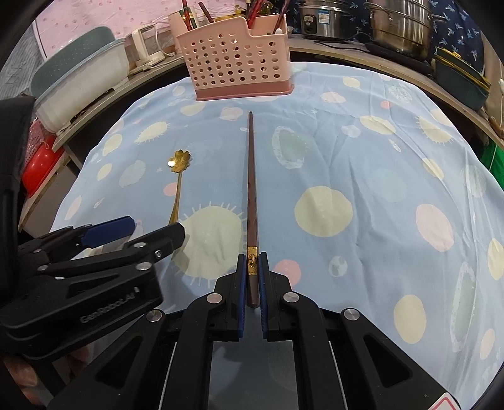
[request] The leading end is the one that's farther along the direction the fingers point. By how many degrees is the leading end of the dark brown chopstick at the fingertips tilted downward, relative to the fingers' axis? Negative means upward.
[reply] -38
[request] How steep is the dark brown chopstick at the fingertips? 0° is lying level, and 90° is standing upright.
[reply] 3 degrees
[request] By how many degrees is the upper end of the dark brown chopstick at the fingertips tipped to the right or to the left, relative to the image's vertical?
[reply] to the left by 1 degree
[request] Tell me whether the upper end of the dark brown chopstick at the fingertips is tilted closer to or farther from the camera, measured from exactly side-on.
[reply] farther from the camera
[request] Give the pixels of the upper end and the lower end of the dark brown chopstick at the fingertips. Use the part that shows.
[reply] 250,111 and 253,308
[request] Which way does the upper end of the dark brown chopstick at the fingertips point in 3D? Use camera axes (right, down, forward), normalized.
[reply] [-0.01, -0.77, 0.64]
